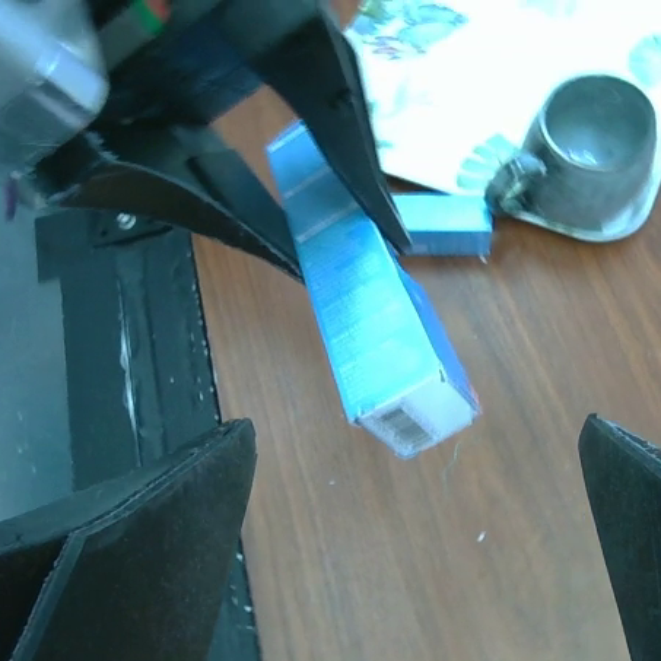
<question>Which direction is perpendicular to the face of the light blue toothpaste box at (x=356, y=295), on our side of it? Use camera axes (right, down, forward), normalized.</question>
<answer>(-0.50, -0.50, -0.71)</answer>
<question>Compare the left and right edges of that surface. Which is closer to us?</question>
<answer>the right edge</answer>
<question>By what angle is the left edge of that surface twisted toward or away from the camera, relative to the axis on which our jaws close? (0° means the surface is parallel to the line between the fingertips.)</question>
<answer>22 degrees away from the camera</answer>
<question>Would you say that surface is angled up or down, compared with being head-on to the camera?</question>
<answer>up</answer>
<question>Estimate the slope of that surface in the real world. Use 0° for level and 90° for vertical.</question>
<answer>23 degrees</answer>
